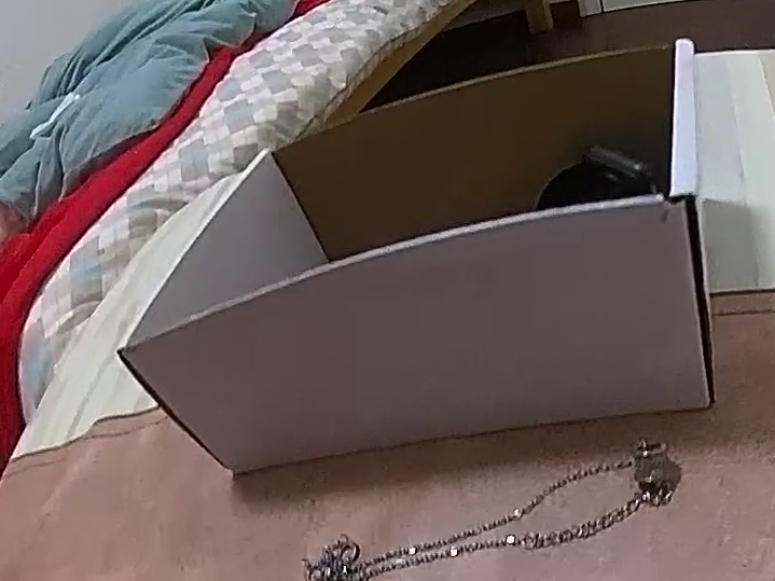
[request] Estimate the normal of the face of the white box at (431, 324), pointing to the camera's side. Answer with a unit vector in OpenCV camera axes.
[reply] (-0.26, 0.64, -0.72)
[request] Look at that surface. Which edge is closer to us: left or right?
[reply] Right
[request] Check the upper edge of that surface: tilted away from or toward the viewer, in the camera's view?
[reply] Toward
